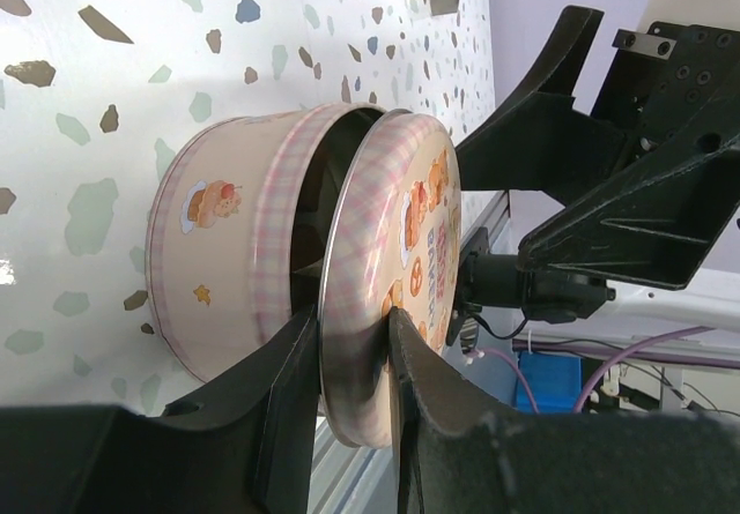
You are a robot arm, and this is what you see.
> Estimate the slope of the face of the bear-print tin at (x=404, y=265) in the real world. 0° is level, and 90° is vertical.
9°
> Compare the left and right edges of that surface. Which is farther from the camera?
right
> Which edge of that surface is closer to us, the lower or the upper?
upper
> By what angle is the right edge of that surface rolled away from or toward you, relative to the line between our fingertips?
64° away
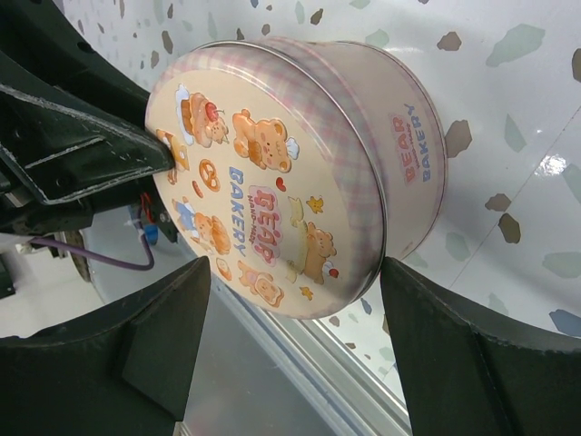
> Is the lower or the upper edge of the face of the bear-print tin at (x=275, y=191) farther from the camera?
lower
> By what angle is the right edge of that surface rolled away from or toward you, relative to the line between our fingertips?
38° toward
